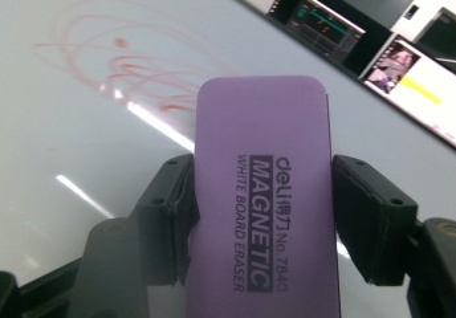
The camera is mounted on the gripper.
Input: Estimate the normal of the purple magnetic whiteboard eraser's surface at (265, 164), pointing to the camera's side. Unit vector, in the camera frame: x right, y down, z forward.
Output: x=-0.05, y=-0.13, z=-0.99
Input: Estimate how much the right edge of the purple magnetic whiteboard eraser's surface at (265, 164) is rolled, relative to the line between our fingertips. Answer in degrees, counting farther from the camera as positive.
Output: -2
